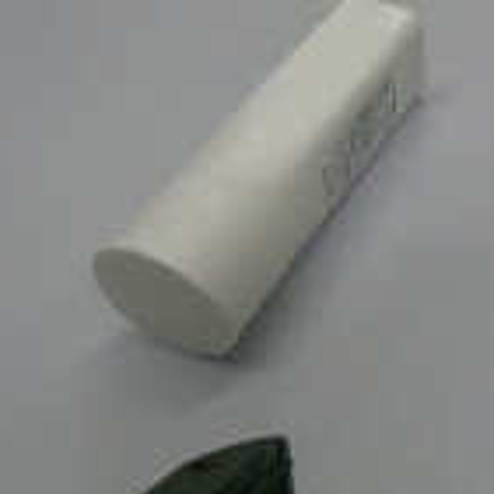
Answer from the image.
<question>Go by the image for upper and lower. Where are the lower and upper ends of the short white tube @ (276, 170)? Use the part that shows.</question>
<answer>(143, 331) and (410, 10)</answer>
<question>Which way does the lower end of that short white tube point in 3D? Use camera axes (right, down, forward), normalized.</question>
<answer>x=-0.51, y=0.66, z=-0.55</answer>
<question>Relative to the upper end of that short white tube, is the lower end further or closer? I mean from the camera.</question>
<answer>closer</answer>
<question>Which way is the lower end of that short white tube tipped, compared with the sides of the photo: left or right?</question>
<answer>left</answer>
